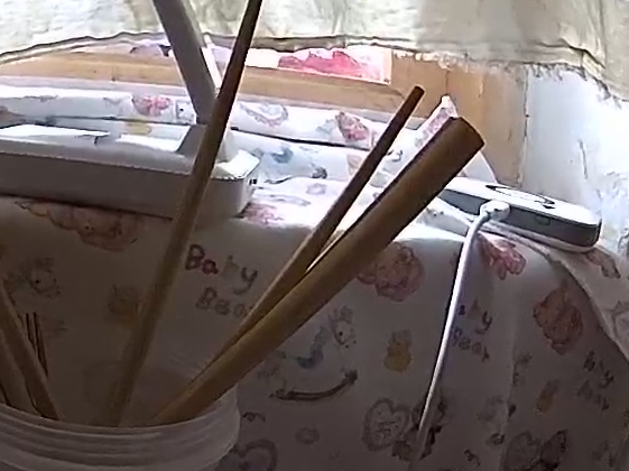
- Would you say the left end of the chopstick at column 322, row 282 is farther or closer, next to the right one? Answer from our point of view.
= Farther.
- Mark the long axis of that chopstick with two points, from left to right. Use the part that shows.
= column 159, row 430 and column 469, row 123
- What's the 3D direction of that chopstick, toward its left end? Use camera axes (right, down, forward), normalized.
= x=-0.66, y=0.66, z=0.36
